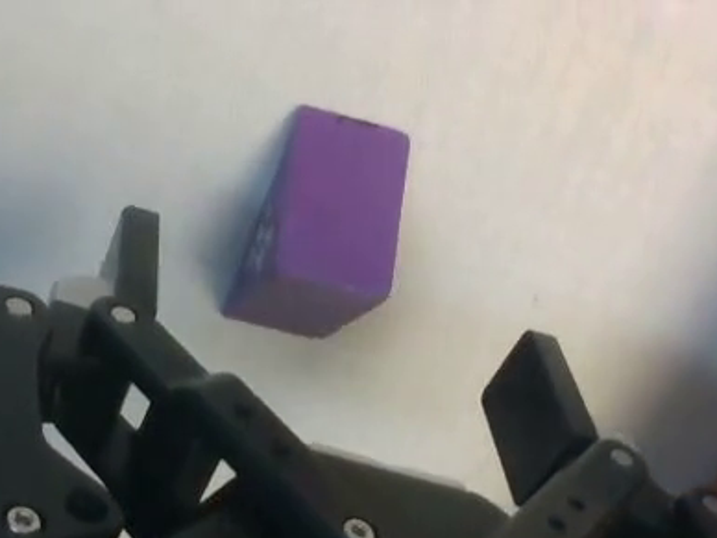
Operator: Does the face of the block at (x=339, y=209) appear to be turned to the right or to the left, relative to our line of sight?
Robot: To the right.
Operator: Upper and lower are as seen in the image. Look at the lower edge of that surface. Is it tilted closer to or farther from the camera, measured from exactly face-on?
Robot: Closer to the camera.
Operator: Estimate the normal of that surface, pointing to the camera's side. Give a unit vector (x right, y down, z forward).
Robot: [0.35, -0.28, -0.89]
